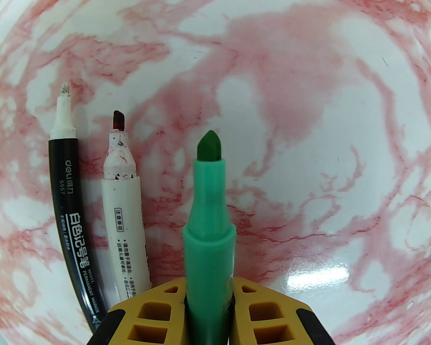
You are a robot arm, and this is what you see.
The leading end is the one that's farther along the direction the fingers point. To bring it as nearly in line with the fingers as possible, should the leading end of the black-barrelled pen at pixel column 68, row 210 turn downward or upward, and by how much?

turn it 67 degrees down

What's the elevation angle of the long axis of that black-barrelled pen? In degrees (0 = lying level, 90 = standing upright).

2 degrees

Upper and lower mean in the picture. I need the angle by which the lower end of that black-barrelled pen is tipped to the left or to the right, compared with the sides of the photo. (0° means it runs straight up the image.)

9 degrees right

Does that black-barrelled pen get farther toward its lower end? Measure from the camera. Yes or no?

yes

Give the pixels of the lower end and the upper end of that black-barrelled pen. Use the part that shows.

column 105, row 331 and column 64, row 82

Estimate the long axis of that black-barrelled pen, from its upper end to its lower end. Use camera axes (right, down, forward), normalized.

[0.06, 1.00, 0.07]

